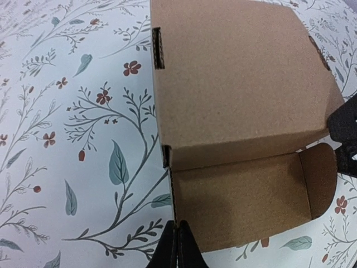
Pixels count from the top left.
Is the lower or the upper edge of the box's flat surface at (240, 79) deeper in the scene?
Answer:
Upper.
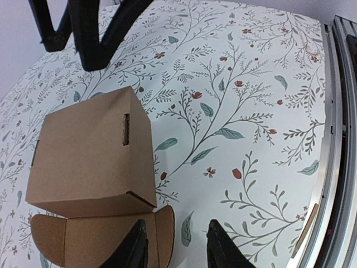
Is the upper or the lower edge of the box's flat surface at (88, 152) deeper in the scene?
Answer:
Upper.
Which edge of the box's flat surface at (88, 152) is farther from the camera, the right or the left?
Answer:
Left.
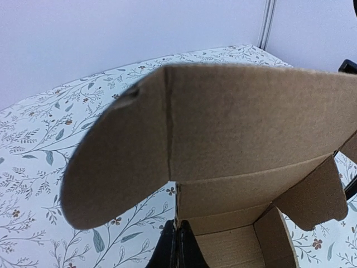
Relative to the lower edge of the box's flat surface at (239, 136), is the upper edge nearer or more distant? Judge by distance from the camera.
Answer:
Nearer.
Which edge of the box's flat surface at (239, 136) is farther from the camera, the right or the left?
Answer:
Right.
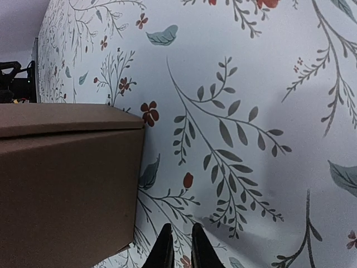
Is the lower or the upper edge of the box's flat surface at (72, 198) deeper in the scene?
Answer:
Lower.
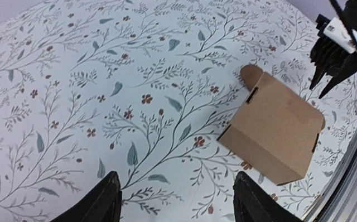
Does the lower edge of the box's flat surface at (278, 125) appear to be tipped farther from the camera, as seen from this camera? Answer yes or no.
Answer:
No.
